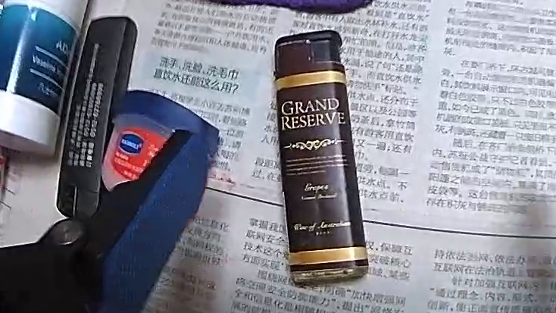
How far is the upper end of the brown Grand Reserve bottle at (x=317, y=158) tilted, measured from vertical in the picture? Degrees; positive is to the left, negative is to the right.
6
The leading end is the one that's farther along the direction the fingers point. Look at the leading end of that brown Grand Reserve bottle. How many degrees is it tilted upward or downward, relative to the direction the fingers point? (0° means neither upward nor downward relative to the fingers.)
44° up.
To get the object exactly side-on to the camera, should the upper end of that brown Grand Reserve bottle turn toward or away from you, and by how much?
Turn it 15° toward me.
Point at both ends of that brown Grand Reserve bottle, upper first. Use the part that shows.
(x=306, y=31) and (x=332, y=283)
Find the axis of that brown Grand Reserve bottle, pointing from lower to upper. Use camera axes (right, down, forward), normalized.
[-0.06, -0.97, 0.24]
